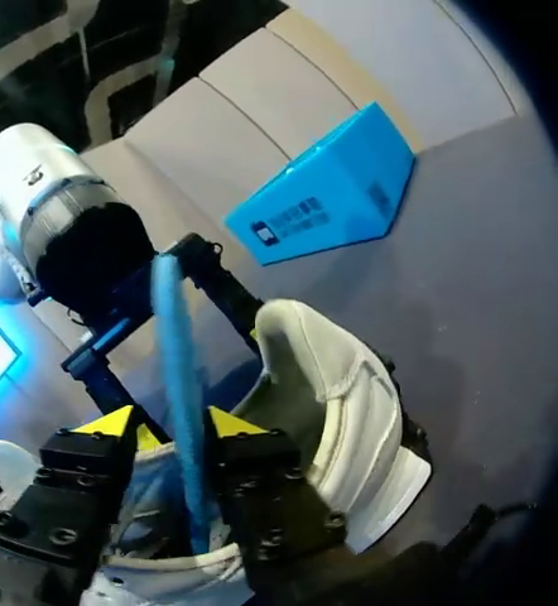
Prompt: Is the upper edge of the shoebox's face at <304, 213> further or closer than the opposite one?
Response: closer

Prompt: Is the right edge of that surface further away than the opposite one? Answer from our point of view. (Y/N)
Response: N

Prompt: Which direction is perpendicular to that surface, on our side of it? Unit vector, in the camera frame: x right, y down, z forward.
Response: (-0.61, 0.68, -0.41)

